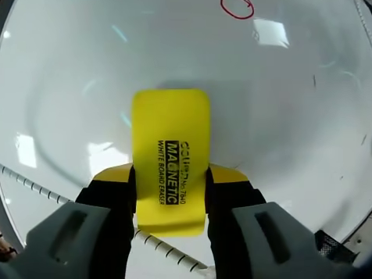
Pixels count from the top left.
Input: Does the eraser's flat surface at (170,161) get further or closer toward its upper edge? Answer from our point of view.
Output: Closer
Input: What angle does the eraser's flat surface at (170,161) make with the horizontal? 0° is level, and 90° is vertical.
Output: 3°
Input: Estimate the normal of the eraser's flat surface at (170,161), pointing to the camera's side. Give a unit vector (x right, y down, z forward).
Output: (0.10, 0.14, -0.99)
